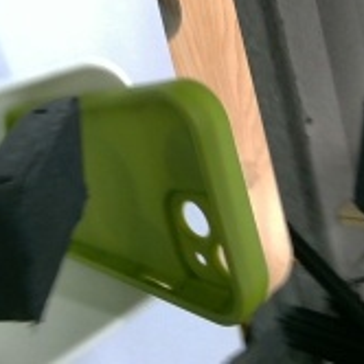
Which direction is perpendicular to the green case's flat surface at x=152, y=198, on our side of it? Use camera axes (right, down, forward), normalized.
x=-0.69, y=0.43, z=-0.58

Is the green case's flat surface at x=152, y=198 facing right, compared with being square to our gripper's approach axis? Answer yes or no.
No.

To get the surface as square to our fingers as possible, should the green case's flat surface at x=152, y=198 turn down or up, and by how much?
Turn it up by 11 degrees.

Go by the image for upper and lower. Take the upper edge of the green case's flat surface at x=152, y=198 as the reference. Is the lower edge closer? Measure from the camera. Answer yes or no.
No.

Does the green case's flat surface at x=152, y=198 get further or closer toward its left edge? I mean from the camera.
Further.

